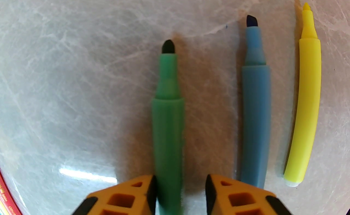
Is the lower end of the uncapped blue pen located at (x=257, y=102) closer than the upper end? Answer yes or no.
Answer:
No.
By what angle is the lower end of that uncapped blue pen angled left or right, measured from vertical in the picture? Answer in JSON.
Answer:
{"direction": "right", "degrees": 1}
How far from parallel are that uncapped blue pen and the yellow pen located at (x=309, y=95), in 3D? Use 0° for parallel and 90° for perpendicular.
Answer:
7 degrees.
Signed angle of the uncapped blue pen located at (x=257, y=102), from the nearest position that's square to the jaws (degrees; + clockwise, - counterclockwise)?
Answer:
-3
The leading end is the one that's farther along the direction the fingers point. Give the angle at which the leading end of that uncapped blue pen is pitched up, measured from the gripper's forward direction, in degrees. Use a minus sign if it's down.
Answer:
64
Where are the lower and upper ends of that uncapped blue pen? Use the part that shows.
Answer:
(x=251, y=188) and (x=249, y=15)
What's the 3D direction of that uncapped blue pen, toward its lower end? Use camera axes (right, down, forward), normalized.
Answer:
(0.06, 0.99, 0.14)
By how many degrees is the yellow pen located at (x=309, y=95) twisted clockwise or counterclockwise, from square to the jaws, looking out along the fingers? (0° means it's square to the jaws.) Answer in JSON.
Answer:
{"direction": "clockwise", "degrees": 4}
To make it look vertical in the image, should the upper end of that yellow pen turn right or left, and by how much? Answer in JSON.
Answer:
{"turn": "left", "degrees": 5}
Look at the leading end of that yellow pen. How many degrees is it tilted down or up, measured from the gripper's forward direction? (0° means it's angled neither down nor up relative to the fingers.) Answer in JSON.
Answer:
{"direction": "up", "degrees": 65}
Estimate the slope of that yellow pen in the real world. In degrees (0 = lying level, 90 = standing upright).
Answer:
1 degree.
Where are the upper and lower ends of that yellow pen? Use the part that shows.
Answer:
(x=305, y=2) and (x=289, y=186)
